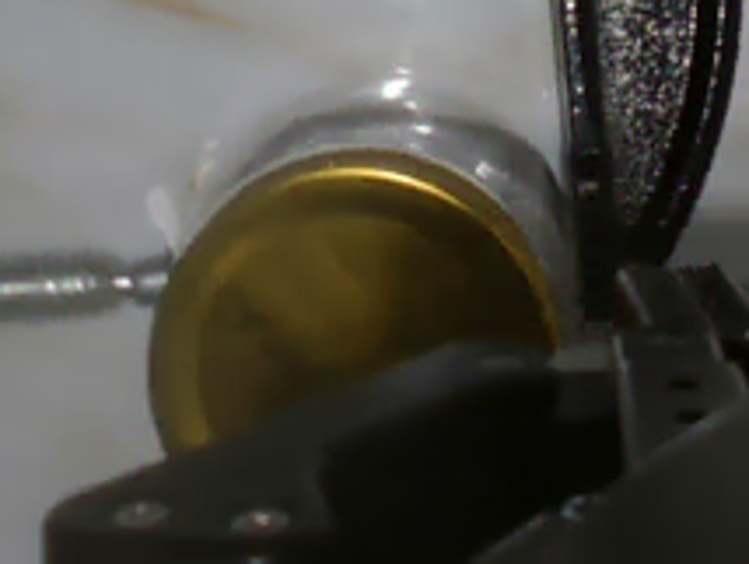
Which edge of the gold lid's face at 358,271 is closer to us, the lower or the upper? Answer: The upper edge
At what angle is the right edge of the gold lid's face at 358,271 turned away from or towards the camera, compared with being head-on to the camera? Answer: Towards the camera by 5 degrees
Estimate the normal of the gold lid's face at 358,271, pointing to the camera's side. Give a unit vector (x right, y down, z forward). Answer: (-0.08, 0.24, -0.97)
